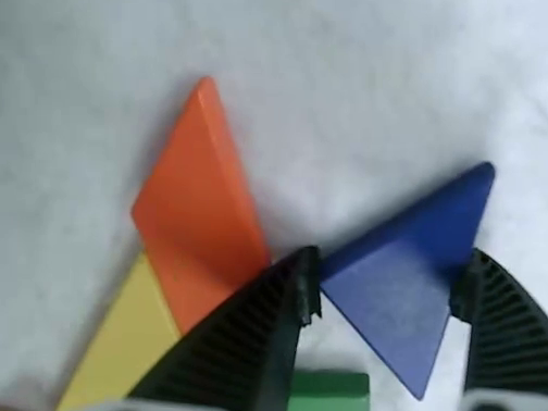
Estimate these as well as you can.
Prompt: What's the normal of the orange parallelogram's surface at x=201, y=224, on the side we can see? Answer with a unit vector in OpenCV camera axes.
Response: [-0.18, 0.43, -0.88]

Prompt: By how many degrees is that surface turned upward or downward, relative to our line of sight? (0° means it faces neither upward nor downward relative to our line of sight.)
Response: Downward by 29 degrees.

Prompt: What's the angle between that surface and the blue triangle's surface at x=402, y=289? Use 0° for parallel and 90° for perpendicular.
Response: 5 degrees.

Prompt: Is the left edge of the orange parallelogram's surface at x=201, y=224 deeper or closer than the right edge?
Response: Deeper.

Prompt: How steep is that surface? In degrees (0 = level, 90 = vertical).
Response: 1 degree.

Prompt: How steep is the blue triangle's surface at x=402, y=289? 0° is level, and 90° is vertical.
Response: 5 degrees.

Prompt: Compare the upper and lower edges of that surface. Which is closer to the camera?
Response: The upper edge.

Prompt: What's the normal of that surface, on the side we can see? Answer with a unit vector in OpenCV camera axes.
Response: [-0.10, 0.44, -0.89]

